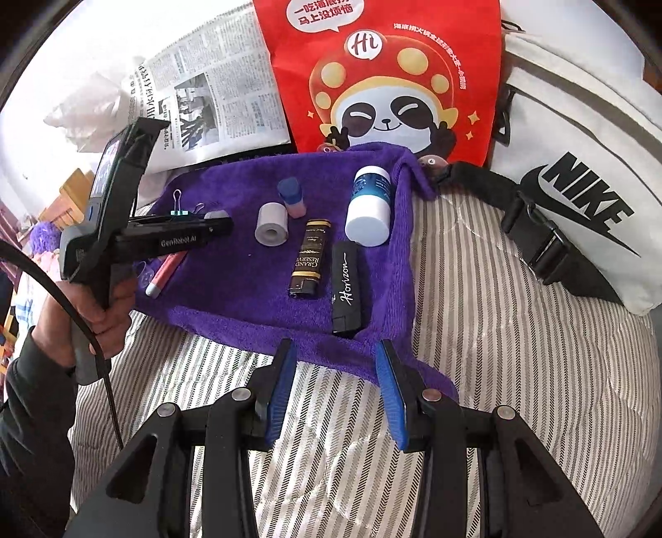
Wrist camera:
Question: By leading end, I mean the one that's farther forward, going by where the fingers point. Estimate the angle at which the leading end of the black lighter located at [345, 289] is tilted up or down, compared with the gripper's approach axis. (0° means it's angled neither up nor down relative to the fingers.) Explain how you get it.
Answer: Ends: upper [343, 240]; lower [348, 338]
Axis, lower to upper (right, down, forward): (-0.01, -0.80, 0.60)
Fingers: (0.02, -0.21, 0.98)
Result: up by 41°

